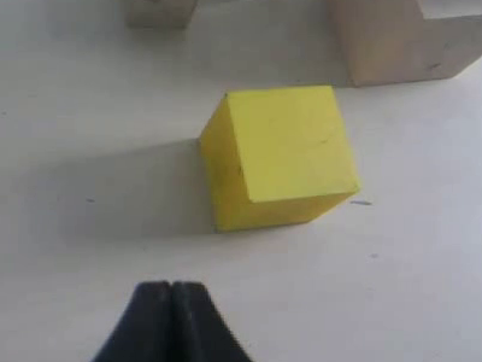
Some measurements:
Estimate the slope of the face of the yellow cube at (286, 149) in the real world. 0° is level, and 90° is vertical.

1°.

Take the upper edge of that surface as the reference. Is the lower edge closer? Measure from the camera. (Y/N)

Y

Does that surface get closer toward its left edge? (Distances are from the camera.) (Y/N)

Y

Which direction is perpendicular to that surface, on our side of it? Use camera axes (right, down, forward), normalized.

x=0.28, y=-0.32, z=-0.90

